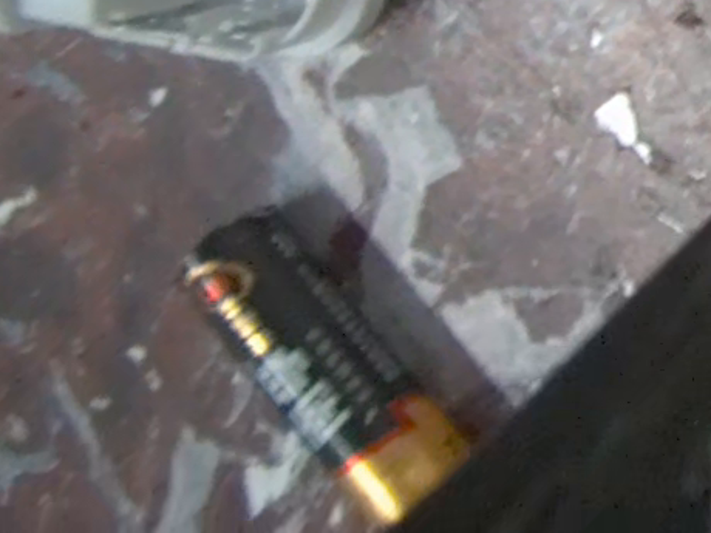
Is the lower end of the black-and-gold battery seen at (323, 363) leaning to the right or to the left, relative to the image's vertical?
right

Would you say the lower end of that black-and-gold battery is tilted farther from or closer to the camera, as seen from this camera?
closer

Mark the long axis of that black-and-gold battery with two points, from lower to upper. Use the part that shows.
(430, 494) and (214, 230)

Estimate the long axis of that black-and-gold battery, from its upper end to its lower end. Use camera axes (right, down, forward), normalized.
[0.62, 0.75, -0.23]

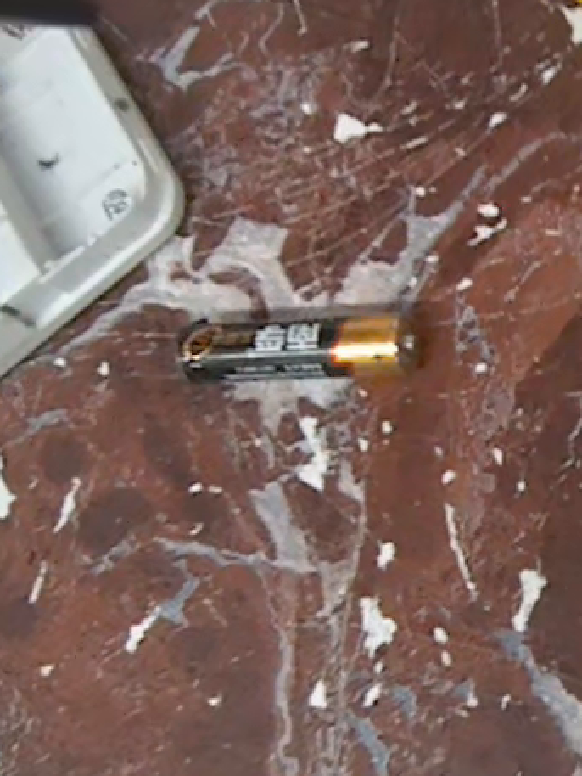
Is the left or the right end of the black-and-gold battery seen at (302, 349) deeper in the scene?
left

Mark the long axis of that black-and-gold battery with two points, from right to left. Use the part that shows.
(417, 342) and (180, 358)

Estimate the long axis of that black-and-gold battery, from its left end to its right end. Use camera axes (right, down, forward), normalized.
[0.89, -0.07, -0.45]

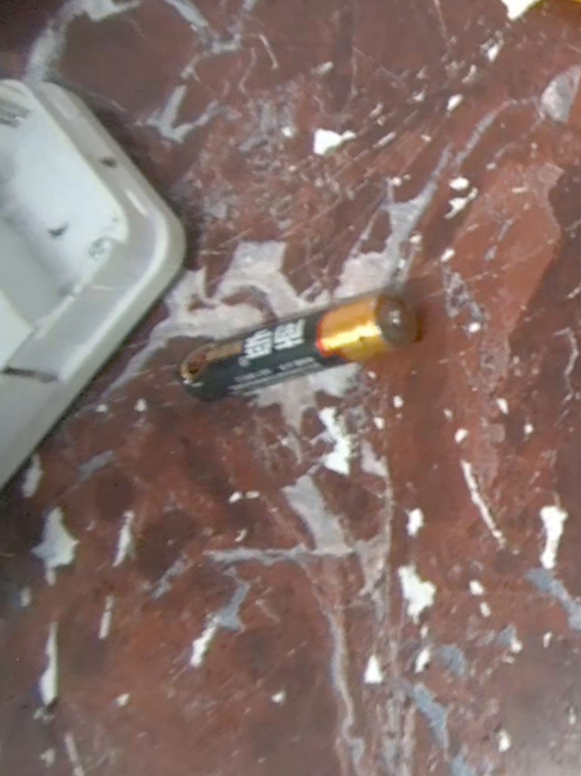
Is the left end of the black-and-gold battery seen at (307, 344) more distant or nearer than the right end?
more distant

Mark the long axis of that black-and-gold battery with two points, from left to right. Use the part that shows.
(183, 384) and (411, 310)

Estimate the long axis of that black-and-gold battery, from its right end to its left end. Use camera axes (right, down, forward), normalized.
[-0.68, 0.25, 0.69]

